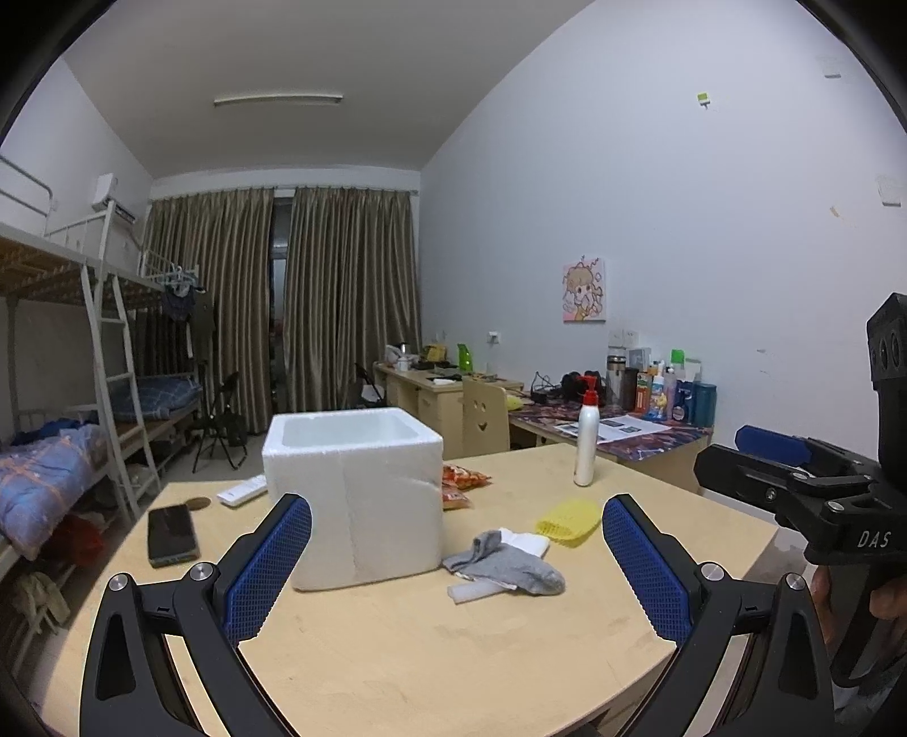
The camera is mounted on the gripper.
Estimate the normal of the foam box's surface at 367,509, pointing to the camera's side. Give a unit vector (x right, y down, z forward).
x=0.42, y=0.09, z=-0.90
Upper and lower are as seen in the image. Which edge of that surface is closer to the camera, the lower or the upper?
Upper.
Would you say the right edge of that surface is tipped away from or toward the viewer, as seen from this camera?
Away.
